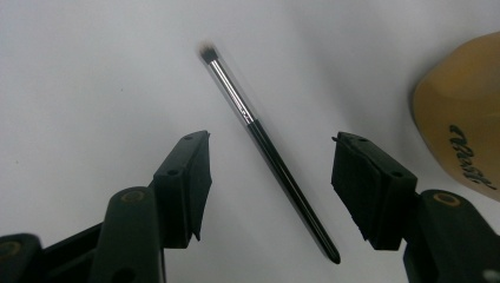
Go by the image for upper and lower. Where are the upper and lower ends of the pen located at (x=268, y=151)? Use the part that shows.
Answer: (x=203, y=46) and (x=338, y=262)
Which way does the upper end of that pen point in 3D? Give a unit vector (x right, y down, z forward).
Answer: (-0.53, -0.84, -0.09)
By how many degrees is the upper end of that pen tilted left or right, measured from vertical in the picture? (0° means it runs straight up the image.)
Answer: 32° left
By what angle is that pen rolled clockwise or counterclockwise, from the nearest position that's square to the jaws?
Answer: 33° counterclockwise
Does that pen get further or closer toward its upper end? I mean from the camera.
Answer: closer
